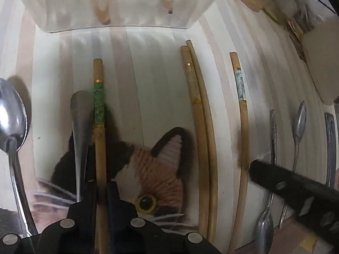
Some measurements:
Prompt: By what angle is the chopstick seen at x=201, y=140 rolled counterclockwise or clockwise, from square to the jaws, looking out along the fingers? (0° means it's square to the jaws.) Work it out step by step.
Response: Ends: upper x=182, y=46; lower x=202, y=237
Axis, lower to upper (right, down, forward): [-0.12, -0.99, 0.10]
Fingers: [-0.37, -0.20, 0.91]
Result: CCW by 5 degrees.

